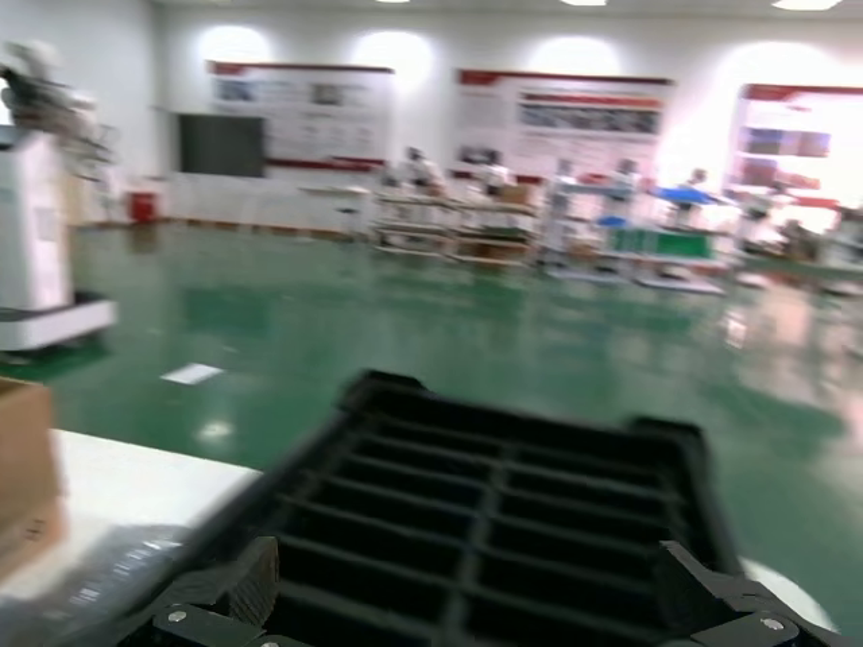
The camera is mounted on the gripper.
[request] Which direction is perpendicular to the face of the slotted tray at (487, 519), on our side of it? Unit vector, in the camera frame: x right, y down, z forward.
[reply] x=0.02, y=-0.95, z=-0.31
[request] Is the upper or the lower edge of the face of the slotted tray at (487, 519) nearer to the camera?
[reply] The lower edge.
